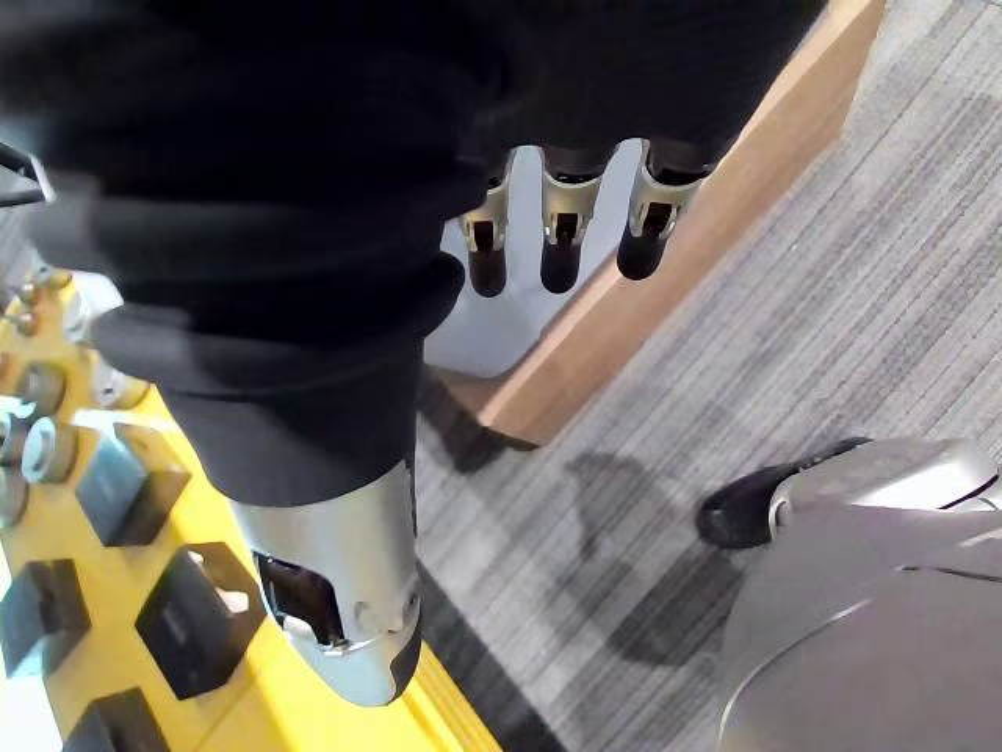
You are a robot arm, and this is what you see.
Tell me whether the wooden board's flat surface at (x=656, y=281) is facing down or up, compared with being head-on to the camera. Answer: Down
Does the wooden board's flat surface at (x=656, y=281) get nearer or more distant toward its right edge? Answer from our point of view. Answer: More distant
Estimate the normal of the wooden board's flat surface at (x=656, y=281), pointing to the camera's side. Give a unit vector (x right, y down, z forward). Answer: x=0.63, y=0.61, z=-0.47
